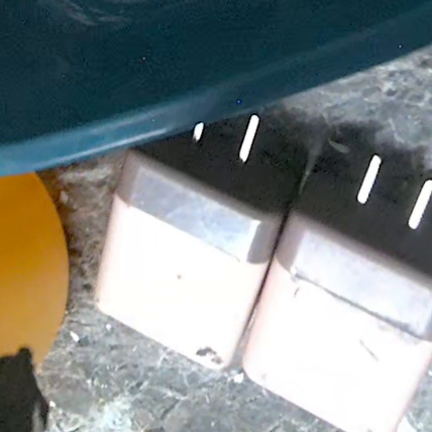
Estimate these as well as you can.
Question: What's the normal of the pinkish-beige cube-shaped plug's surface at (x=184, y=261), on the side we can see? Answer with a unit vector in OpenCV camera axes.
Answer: (-0.31, 0.44, -0.84)

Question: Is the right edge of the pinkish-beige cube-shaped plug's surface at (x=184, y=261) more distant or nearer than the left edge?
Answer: nearer

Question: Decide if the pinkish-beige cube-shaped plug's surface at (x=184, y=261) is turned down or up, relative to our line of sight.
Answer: down

